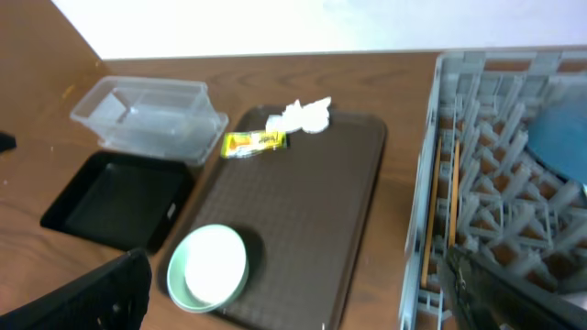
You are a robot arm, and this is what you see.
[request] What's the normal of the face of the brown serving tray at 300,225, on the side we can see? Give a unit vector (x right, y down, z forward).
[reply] (-0.23, -0.58, -0.78)
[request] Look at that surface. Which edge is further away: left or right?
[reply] The left edge.
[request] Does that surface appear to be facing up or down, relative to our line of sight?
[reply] Up.
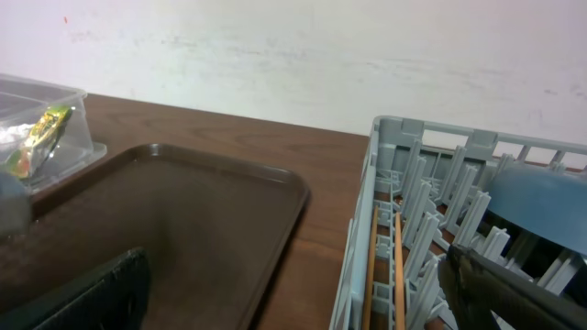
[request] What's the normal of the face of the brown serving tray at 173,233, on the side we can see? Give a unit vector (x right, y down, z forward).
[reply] (0.07, -0.86, -0.50)
